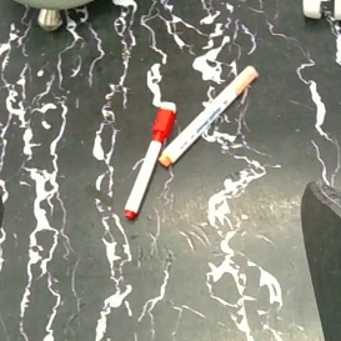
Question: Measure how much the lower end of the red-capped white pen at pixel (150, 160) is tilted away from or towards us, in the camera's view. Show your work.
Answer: Ends: lower (128, 218); upper (171, 103)
Axis, upper to lower (right, down, forward): [-0.31, 0.87, -0.38]
Result: 23 deg towards us.

